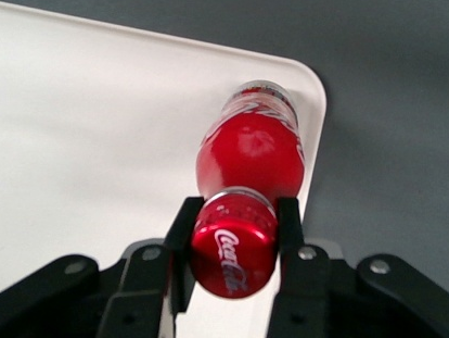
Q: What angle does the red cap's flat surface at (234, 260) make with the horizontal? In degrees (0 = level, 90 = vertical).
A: 17°
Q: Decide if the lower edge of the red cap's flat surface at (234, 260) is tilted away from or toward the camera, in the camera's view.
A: away
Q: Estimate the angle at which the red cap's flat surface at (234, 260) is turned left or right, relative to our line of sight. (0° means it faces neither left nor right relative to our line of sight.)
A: 3° left
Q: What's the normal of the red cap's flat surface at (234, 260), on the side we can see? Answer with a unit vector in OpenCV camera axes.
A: x=-0.06, y=0.47, z=-0.88
